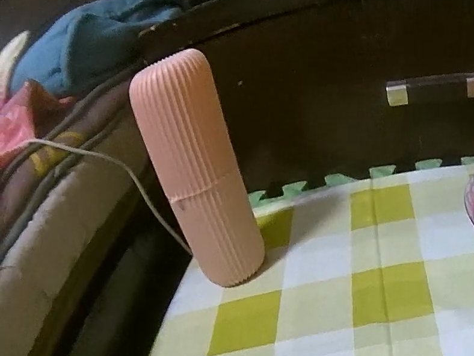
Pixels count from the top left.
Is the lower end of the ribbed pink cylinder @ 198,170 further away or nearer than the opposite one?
further away
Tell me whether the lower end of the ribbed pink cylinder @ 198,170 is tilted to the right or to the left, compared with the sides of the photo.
right
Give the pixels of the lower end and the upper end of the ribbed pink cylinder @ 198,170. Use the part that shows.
243,280 and 164,58
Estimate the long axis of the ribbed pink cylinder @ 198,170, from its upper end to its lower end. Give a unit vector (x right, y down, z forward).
[0.33, 0.86, 0.38]
